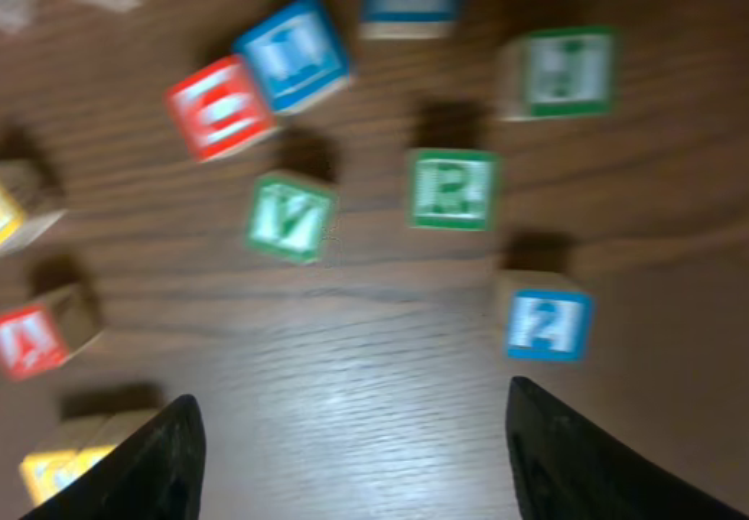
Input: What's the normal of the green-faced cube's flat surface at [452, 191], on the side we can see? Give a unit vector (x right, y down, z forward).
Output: x=0.00, y=0.26, z=-0.96
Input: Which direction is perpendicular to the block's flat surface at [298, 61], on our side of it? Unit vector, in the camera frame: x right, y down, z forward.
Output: x=0.01, y=0.26, z=-0.97
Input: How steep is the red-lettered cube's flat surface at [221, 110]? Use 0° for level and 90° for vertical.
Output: 2°.
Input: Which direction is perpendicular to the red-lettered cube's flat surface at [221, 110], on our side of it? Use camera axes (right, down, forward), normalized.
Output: x=0.01, y=0.28, z=-0.96
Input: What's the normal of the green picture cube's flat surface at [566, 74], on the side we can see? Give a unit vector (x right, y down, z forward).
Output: x=0.00, y=0.24, z=-0.97
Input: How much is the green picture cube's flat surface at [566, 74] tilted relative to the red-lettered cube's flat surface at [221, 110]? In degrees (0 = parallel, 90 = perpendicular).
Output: 2°.
